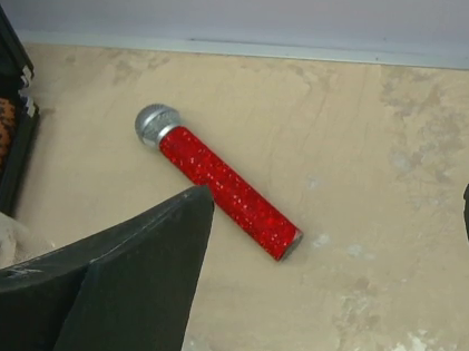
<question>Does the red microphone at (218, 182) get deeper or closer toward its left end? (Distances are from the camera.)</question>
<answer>deeper</answer>
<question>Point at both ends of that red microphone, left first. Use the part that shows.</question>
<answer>(142, 110) and (291, 250)</answer>
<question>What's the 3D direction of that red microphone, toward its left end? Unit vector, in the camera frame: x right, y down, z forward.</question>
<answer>[-0.68, -0.65, 0.34]</answer>
